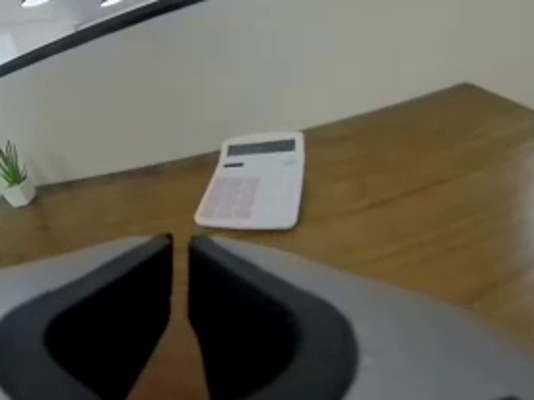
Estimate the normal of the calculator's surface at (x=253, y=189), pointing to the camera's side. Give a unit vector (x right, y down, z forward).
(-0.22, -0.62, -0.75)
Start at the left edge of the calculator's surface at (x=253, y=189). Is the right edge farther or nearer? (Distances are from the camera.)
nearer
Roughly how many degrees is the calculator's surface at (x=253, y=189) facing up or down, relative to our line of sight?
42° up
